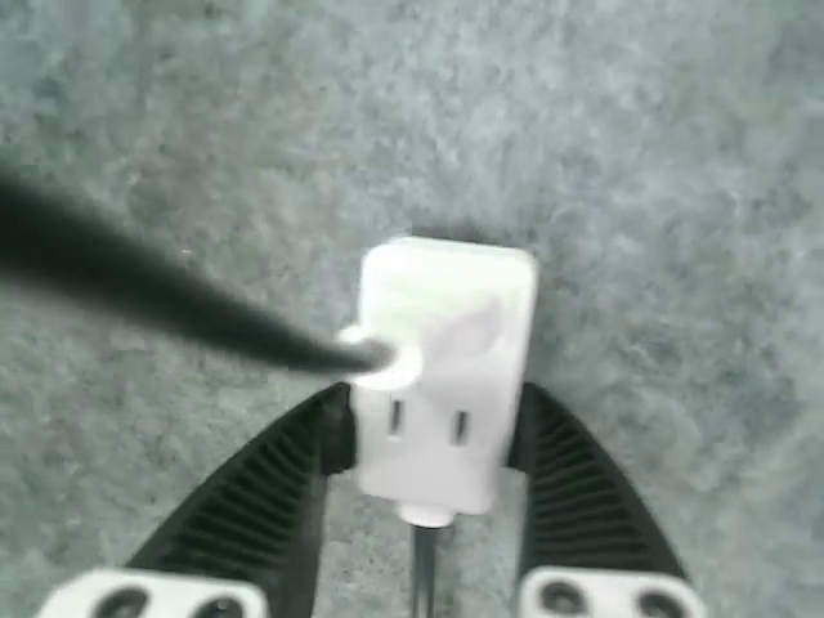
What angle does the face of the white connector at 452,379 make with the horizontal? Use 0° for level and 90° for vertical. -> 8 deg
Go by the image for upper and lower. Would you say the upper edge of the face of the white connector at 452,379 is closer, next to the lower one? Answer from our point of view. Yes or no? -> Yes
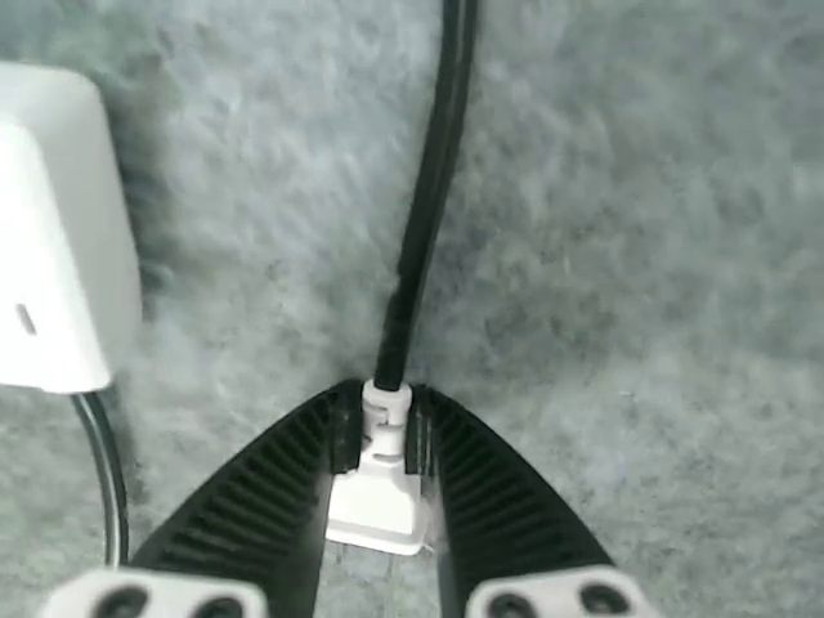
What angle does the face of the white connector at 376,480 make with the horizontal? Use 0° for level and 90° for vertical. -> 5 deg
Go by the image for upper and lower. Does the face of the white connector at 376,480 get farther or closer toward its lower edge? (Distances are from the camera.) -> Farther
